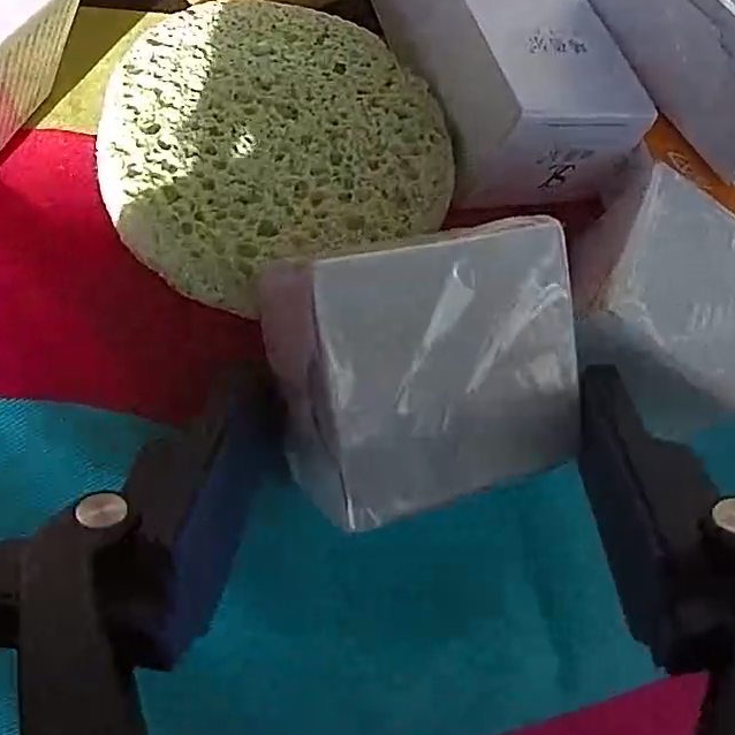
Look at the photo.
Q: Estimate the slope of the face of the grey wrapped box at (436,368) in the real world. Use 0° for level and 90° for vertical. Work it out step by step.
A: Normal (right, down, forward): (0.29, 0.10, -0.95)
Up: (0.28, -0.34, -0.90)
Result: 26 deg
